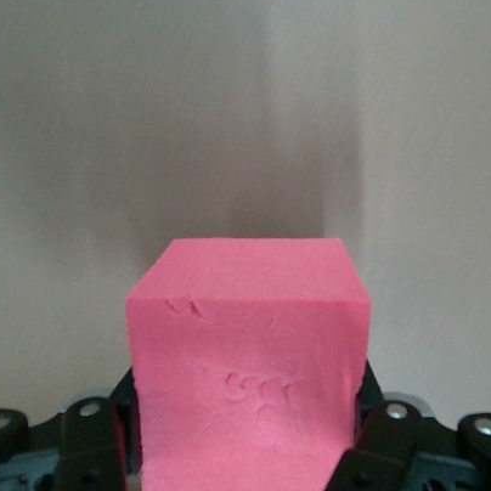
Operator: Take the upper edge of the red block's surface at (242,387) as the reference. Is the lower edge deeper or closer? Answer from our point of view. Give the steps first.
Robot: Normal (right, down, forward): (-0.04, 0.29, -0.96)
Result: Deeper
